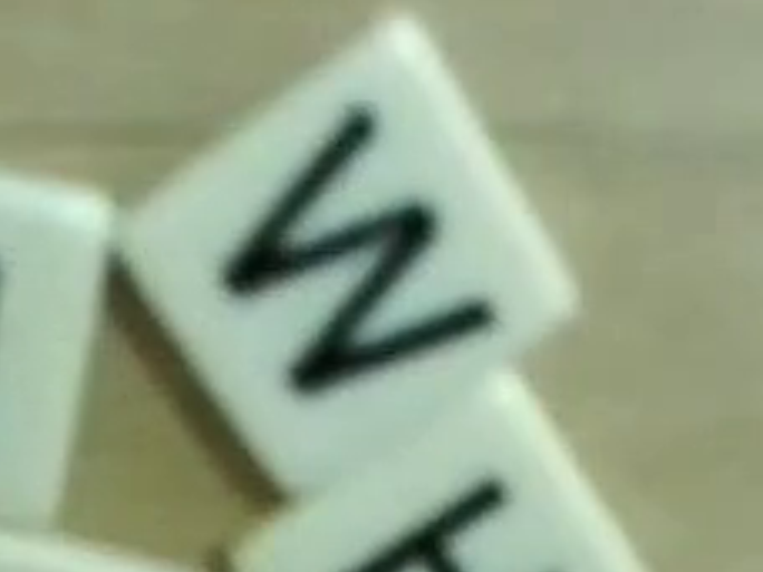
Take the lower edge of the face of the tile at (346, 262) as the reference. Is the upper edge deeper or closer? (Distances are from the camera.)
closer
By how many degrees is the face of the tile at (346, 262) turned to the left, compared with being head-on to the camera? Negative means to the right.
-6
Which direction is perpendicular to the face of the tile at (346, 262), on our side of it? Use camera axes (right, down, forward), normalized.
x=0.12, y=0.23, z=-0.97
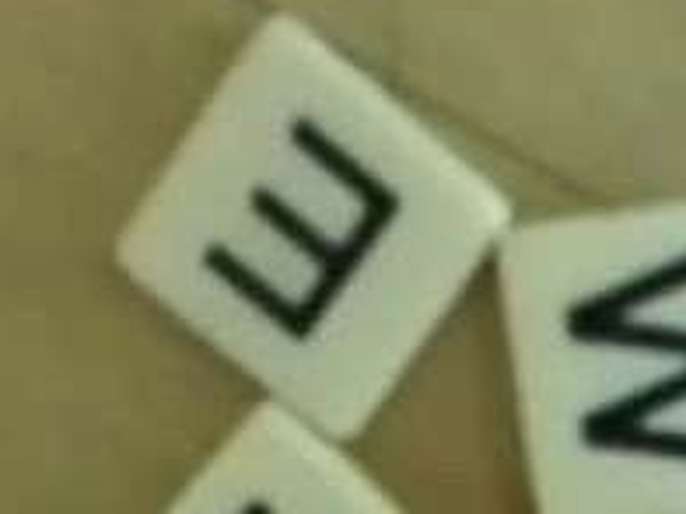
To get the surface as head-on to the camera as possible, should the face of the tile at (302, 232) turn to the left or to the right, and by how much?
turn it right by 11°
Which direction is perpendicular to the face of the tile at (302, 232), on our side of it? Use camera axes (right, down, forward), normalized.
x=-0.18, y=0.06, z=-0.98
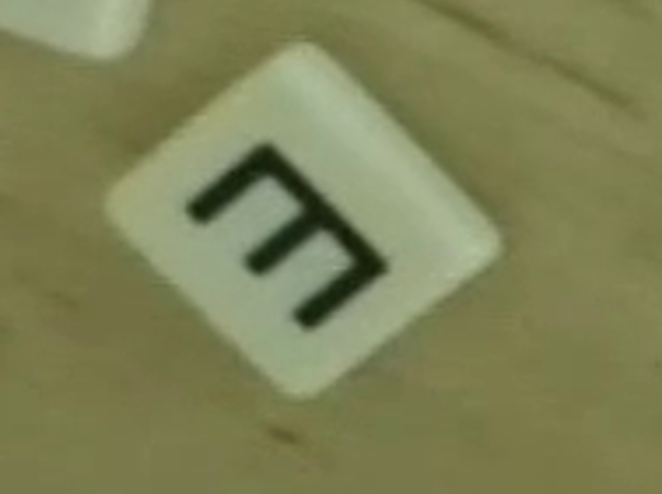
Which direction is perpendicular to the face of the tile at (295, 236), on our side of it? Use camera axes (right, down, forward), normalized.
x=-0.44, y=0.36, z=-0.82
